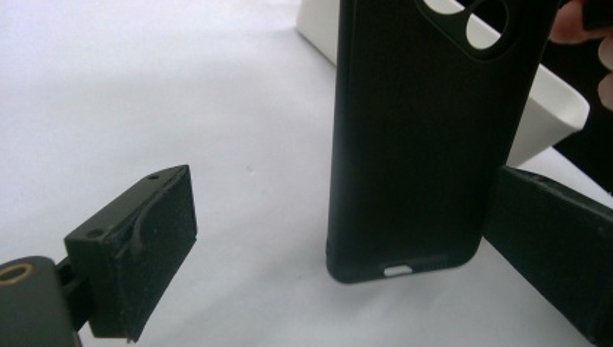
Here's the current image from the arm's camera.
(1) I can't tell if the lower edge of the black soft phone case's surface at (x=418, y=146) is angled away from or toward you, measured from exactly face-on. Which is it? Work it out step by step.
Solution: Normal (right, down, forward): x=0.12, y=0.42, z=-0.90
Result: away
